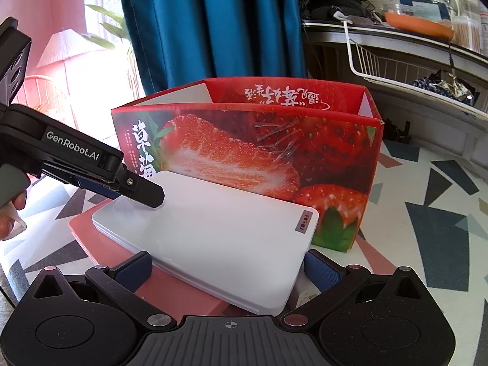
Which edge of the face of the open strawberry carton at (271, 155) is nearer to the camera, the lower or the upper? The upper edge
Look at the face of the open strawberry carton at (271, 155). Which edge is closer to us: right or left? The right edge
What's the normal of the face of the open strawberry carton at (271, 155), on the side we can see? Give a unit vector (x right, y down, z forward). (-0.43, 0.49, -0.76)
